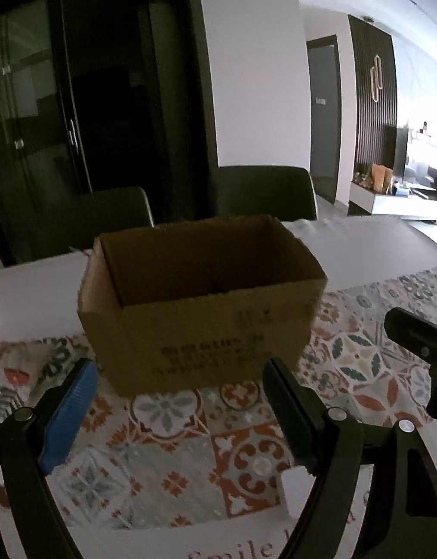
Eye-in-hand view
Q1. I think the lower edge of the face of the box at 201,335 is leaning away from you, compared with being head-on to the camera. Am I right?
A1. Yep

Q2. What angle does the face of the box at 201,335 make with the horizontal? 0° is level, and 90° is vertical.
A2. 89°

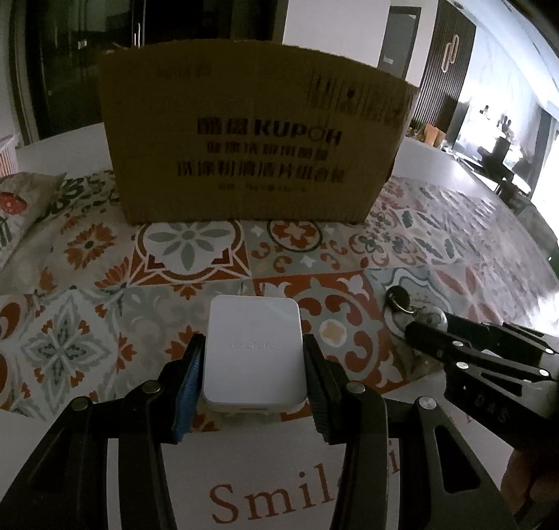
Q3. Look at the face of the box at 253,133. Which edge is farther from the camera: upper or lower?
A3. Lower

